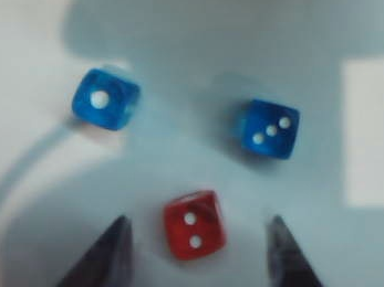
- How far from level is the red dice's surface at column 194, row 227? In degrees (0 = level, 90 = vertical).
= 3 deg
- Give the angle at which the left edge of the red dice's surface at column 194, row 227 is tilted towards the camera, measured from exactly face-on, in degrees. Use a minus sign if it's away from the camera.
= -4
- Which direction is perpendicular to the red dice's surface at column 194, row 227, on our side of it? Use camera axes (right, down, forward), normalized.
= x=-0.07, y=0.07, z=-1.00
